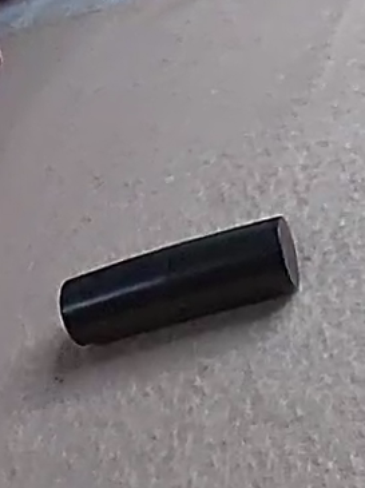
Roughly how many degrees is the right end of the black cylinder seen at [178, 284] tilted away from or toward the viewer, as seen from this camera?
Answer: 17° toward the viewer
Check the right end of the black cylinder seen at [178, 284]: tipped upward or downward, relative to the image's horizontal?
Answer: upward
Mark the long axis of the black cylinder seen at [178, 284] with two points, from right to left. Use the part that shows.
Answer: [296, 252] and [62, 322]
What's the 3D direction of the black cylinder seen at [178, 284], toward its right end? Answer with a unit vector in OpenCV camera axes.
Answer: [0.92, -0.26, -0.28]
